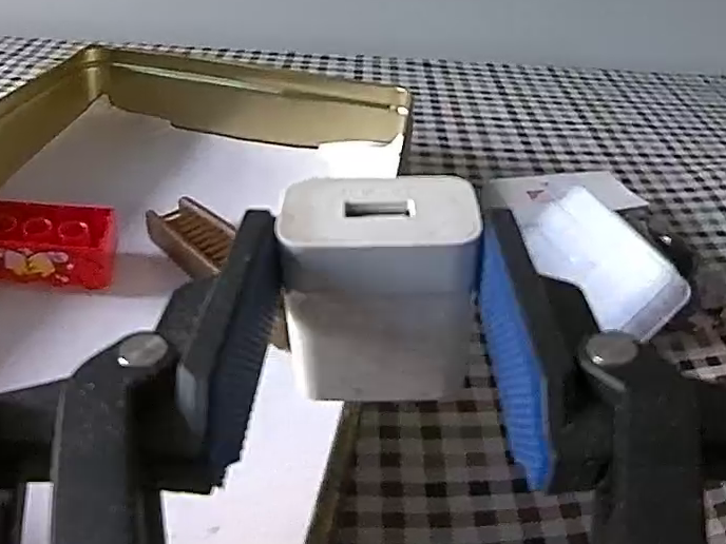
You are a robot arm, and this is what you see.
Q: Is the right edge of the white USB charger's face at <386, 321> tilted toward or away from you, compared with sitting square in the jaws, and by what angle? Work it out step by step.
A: Normal (right, down, forward): (-0.02, 0.68, -0.74)
Line between the fingertips: (1.00, 0.01, -0.01)
Result: 1° toward
